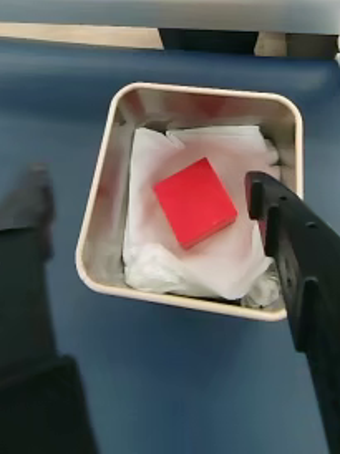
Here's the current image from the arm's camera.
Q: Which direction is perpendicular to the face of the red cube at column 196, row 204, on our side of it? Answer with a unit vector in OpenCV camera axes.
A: [-0.06, -0.09, -0.99]
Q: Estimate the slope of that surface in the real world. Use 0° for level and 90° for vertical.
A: 3°
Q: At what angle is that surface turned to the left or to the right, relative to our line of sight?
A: 0°
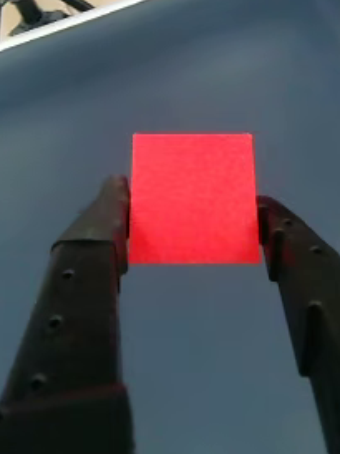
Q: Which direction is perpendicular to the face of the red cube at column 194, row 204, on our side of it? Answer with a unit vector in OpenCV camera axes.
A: [-0.04, 0.05, -1.00]
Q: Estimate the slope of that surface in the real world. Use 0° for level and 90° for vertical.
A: 9°
